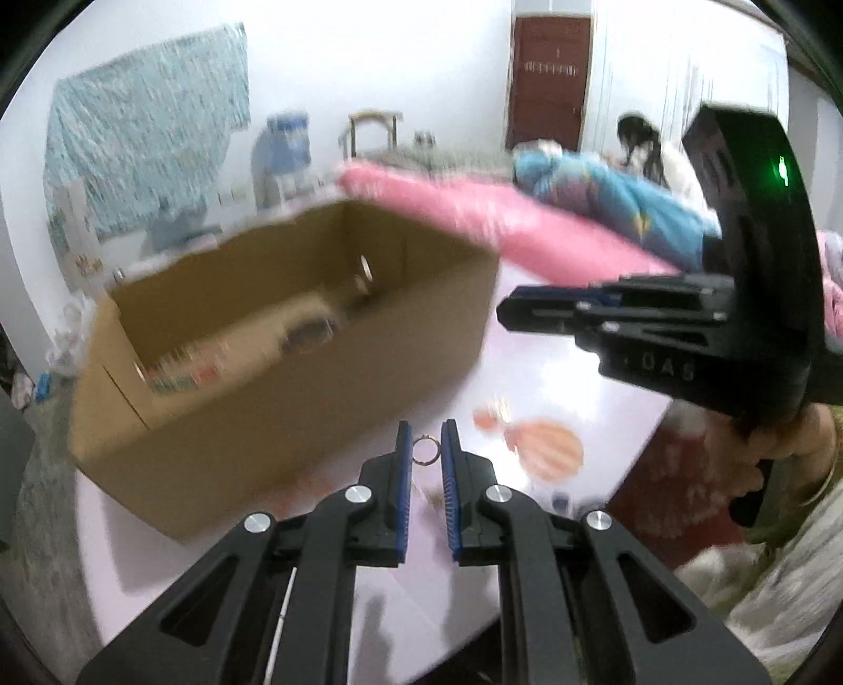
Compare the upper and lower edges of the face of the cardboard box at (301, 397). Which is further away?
Lower
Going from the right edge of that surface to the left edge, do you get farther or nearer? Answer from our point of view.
Nearer
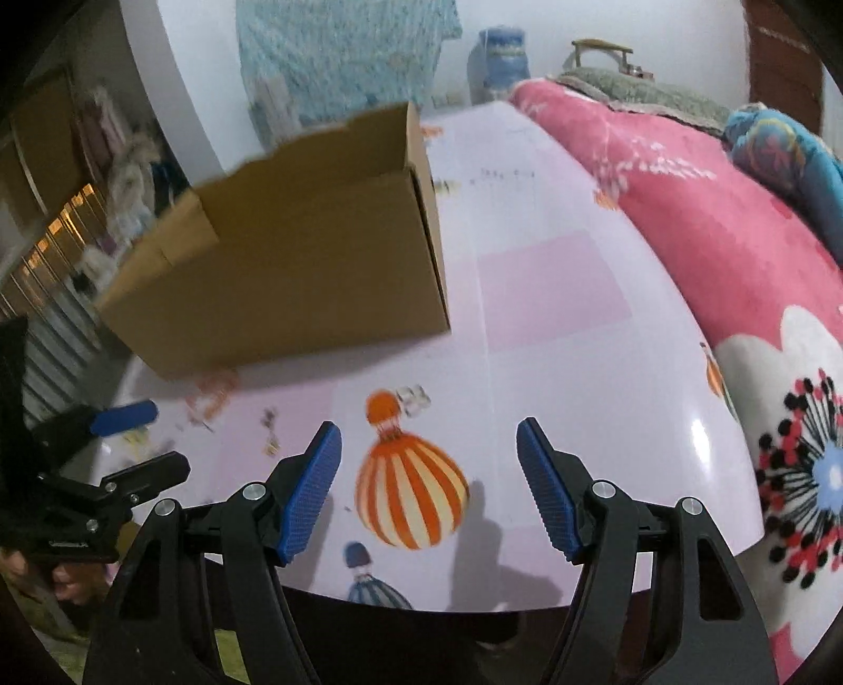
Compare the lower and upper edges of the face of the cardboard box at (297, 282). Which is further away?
Lower
